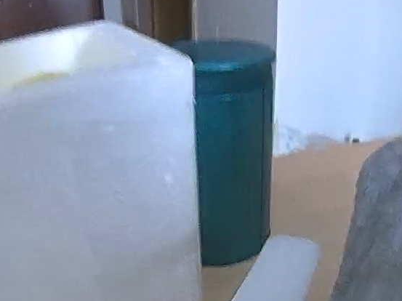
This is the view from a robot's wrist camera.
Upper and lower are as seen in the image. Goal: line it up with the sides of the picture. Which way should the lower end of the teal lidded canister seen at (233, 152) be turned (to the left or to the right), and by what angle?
turn it 1 degree left
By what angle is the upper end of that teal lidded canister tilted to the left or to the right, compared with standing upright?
1 degree left
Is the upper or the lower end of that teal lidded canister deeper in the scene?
lower
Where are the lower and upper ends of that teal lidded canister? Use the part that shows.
(236, 266) and (230, 39)
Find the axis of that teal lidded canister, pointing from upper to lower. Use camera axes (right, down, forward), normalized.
x=0.06, y=0.90, z=0.43
